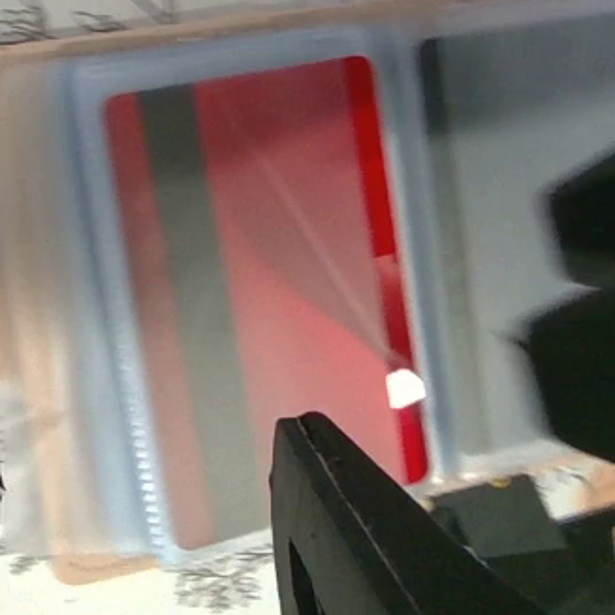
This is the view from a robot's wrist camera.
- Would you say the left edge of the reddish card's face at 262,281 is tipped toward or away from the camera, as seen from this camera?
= toward the camera
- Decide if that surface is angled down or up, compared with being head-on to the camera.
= down
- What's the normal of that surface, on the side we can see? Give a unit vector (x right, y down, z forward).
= (0.40, 0.21, -0.89)
